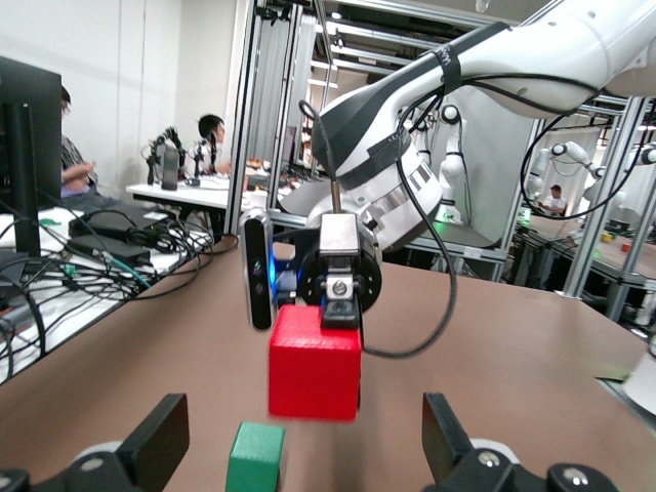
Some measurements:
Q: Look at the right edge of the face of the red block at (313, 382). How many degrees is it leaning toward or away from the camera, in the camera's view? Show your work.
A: Normal (right, down, forward): x=-0.07, y=0.20, z=-0.98
Result: toward the camera by 7°
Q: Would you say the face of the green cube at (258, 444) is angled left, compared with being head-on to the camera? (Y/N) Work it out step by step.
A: Normal (right, down, forward): x=0.17, y=-0.96, z=-0.24
Result: N
